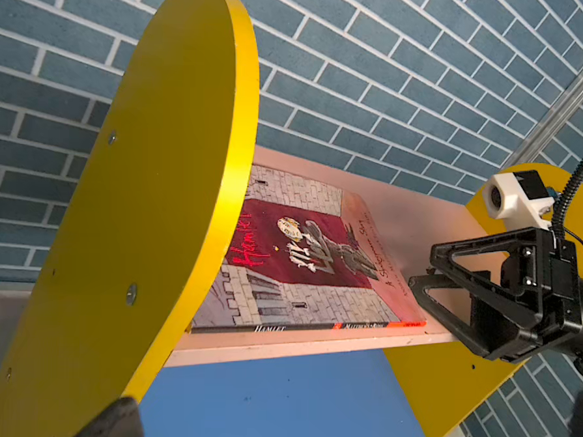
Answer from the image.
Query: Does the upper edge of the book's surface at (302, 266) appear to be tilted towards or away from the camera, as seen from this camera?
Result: Away from the camera.
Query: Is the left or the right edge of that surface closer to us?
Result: The left edge.
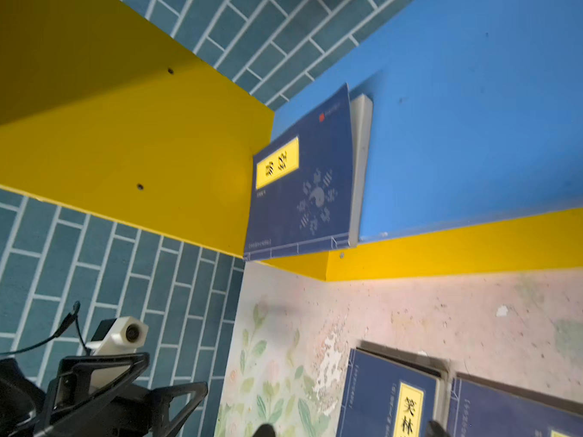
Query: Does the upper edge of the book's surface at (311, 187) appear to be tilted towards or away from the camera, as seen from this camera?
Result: Away from the camera.
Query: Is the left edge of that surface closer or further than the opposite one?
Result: Further.
